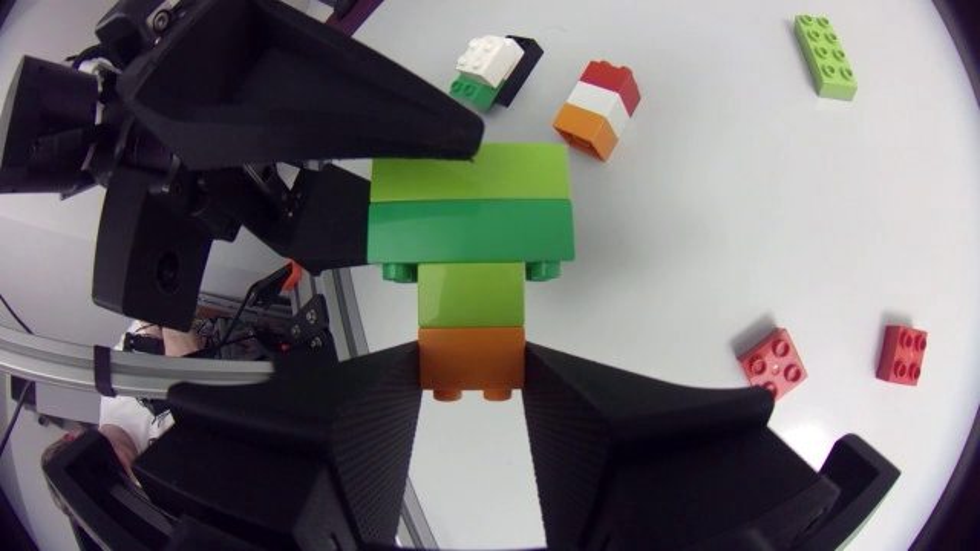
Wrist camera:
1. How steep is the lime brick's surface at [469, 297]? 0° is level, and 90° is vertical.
35°
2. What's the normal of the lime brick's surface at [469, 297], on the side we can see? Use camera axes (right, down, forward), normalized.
(0.02, -0.05, -1.00)
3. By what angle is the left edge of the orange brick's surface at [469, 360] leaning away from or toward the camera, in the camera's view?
4° away from the camera
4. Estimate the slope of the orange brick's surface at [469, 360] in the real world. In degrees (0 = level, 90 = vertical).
35°
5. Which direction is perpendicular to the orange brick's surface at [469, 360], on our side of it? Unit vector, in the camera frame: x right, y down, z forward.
(0.00, 0.02, -1.00)
